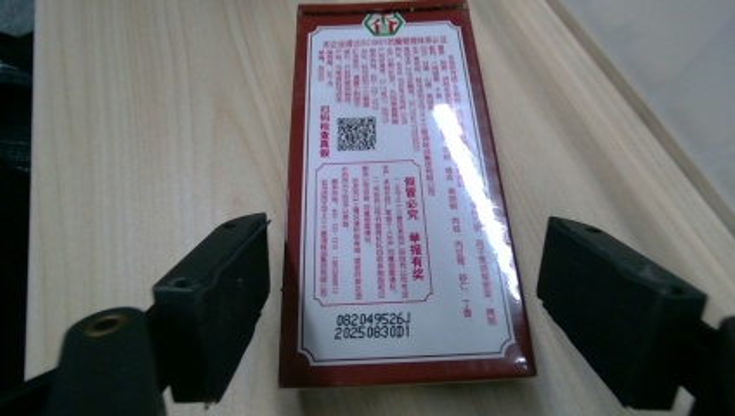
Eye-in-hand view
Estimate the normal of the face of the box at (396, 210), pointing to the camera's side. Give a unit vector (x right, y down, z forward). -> [-0.03, -0.38, -0.92]
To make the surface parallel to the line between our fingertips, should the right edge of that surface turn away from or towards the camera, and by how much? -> Turn it away from the camera by 2°
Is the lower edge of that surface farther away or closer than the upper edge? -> Closer
